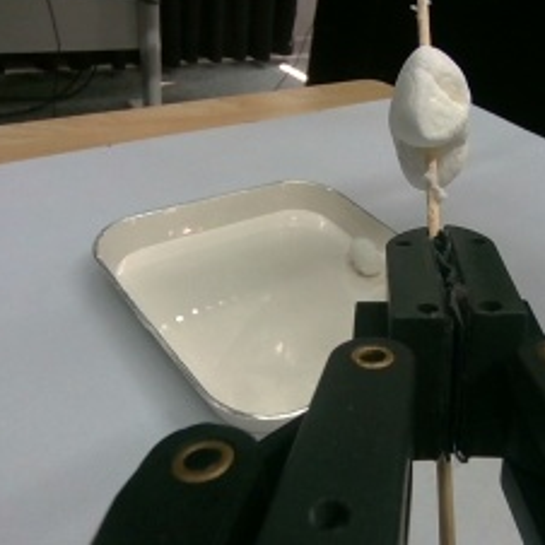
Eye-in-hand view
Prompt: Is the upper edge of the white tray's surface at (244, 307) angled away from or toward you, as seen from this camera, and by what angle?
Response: 47° away.

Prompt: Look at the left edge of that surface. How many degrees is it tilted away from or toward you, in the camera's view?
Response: 4° toward.

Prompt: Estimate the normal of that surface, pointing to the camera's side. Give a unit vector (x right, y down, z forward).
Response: x=0.09, y=-0.77, z=-0.63

